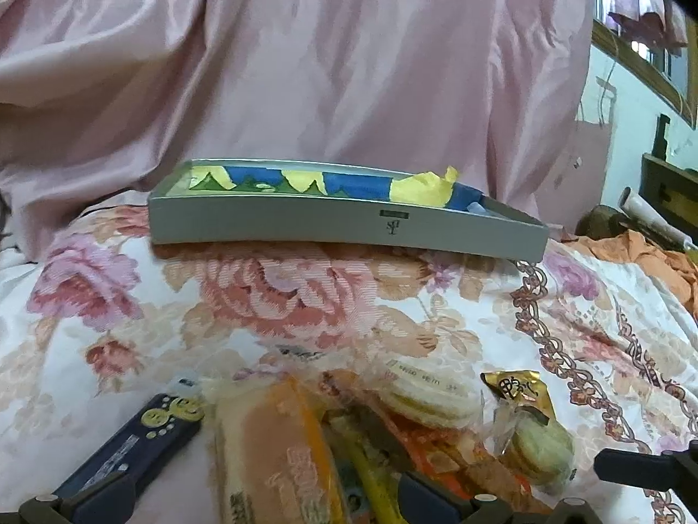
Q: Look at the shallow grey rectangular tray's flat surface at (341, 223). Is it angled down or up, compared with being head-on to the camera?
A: Down
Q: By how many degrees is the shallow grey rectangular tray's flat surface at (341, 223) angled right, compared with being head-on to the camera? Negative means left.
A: 13
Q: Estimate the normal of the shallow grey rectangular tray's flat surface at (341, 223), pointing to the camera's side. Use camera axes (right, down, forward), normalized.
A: x=0.21, y=0.48, z=-0.85
